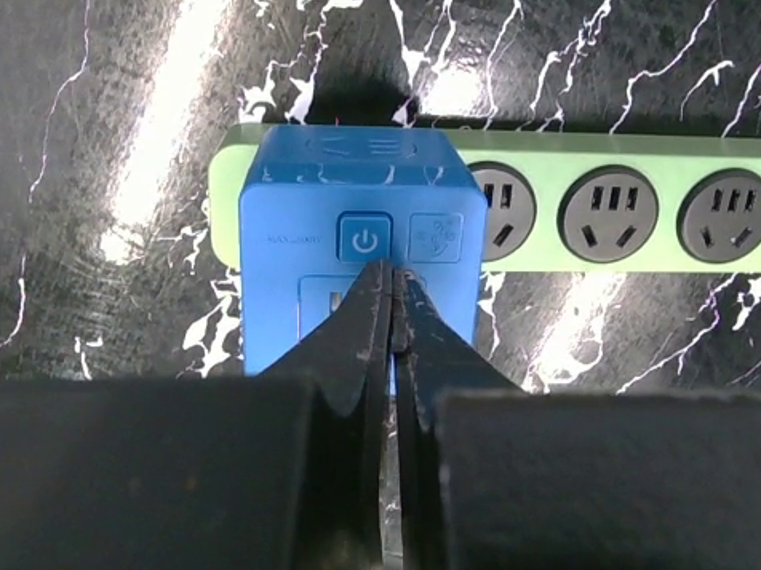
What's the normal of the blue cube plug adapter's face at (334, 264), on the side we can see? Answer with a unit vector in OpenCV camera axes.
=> x=0.05, y=0.43, z=-0.90
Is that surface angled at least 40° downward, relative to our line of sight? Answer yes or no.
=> No
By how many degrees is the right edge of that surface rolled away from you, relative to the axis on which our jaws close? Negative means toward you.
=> 5
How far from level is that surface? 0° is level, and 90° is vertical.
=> 2°
